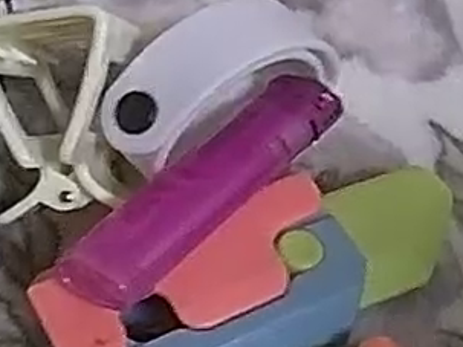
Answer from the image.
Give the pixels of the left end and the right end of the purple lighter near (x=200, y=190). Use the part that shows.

(x=78, y=301) and (x=324, y=81)

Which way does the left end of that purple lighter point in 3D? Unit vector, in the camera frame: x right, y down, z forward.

x=-0.60, y=0.55, z=-0.58

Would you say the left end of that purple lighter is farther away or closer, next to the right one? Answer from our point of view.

Closer.

